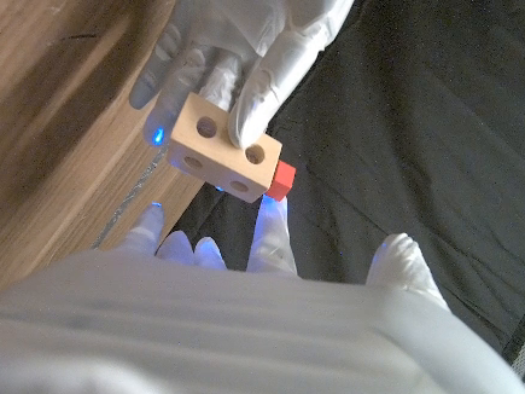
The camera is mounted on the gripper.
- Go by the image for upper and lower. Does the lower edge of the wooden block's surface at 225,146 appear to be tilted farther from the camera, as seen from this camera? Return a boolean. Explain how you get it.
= Normal (right, down, forward): [0.28, -0.21, -0.94]
Result: False
